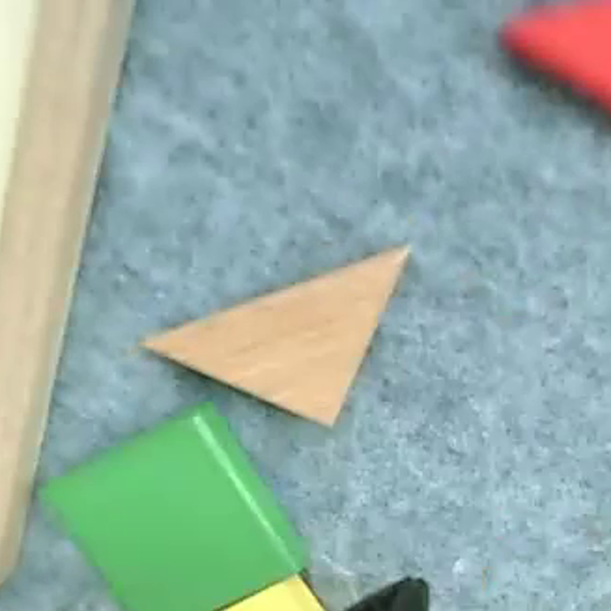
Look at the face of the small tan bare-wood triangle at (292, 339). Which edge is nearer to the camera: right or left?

the right edge

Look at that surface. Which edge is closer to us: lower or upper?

the upper edge

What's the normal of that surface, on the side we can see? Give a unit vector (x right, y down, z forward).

(-0.16, 0.17, -0.97)

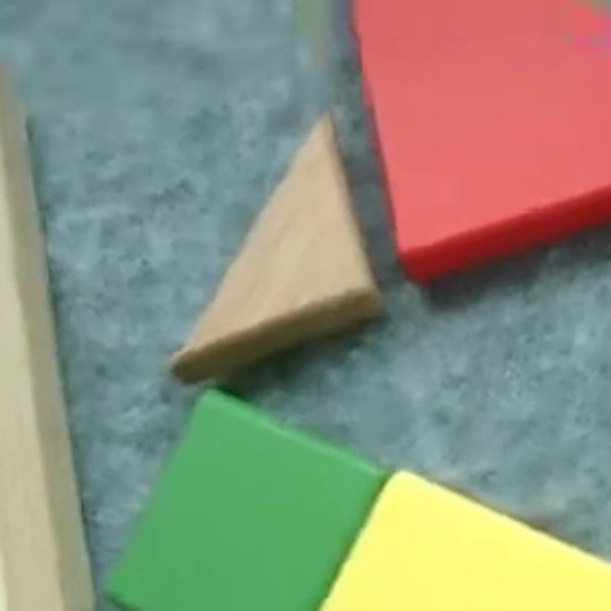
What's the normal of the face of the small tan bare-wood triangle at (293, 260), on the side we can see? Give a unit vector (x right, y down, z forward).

(-0.36, -0.46, -0.81)

